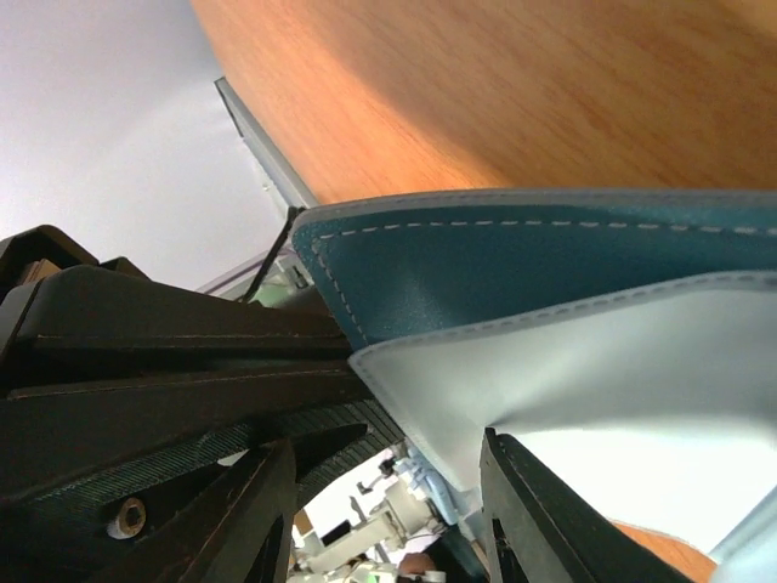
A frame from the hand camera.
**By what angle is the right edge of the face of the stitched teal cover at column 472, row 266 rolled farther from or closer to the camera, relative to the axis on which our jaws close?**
12° closer

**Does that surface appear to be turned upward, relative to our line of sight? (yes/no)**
No

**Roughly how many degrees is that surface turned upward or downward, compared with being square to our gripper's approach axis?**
20° down

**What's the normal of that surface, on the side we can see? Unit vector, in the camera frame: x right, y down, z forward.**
(-0.22, 0.71, -0.67)

